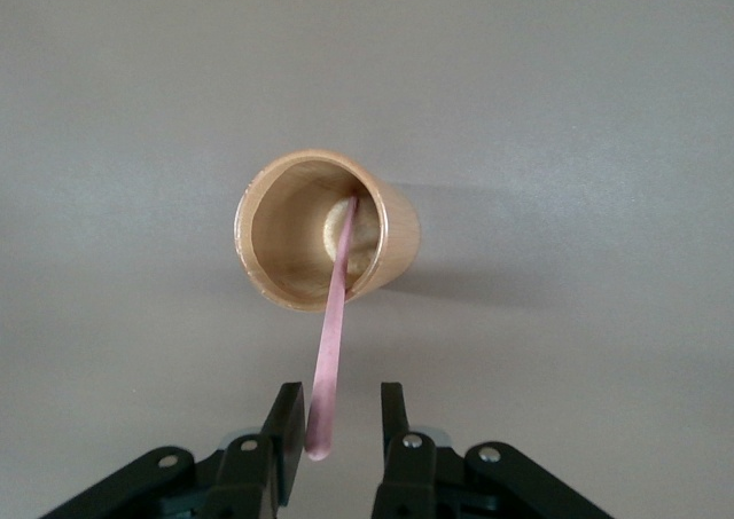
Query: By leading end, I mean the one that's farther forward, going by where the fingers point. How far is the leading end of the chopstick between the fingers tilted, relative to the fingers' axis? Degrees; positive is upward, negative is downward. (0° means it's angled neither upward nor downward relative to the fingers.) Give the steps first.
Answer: Ends: upper (x=350, y=197); lower (x=315, y=460)
Axis, lower to upper (right, down, forward): x=0.01, y=-0.43, z=0.90
Fingers: x=0.00, y=-0.15, z=0.99
Result: 17
